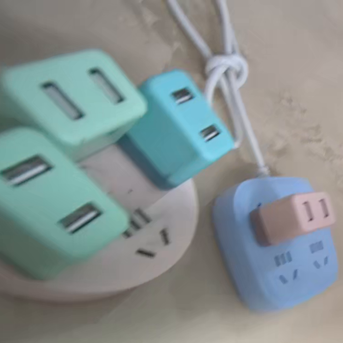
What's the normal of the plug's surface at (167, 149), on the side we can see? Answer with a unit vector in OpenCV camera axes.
(-0.58, 0.50, -0.64)
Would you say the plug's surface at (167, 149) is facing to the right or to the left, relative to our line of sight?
left
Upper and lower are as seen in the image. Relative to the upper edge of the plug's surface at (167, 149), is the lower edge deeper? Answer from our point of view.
yes
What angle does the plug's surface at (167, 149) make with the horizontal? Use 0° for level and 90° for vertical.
86°
